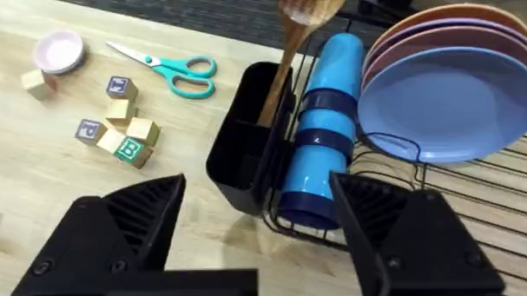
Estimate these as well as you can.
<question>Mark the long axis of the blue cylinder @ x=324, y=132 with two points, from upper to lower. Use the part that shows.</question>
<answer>x=346, y=33 and x=303, y=225</answer>
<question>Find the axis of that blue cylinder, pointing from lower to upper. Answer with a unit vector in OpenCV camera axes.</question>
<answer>x=0.26, y=-0.89, z=0.38</answer>
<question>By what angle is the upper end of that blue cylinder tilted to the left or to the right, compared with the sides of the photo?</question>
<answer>right by 13 degrees</answer>
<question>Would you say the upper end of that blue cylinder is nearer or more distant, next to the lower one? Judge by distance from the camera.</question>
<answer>more distant</answer>
